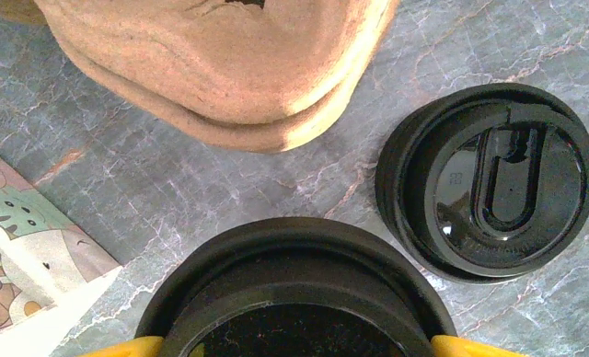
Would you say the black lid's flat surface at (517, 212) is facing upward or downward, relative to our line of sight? Down.
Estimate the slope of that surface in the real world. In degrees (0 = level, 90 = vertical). 6°.
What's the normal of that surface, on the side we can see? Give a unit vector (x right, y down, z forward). x=0.00, y=0.15, z=-0.99
